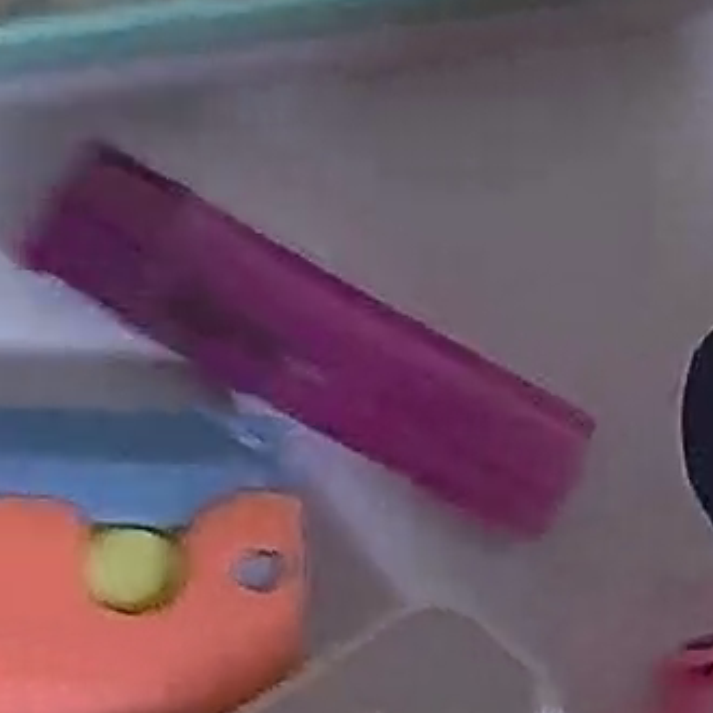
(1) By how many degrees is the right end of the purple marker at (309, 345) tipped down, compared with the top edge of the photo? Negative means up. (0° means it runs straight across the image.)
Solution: 30
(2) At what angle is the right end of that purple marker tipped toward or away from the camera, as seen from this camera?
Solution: 10 degrees away from the camera.
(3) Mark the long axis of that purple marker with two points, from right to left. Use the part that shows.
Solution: (572, 494) and (49, 187)
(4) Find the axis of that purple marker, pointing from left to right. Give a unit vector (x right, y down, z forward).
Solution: [0.84, 0.50, 0.19]
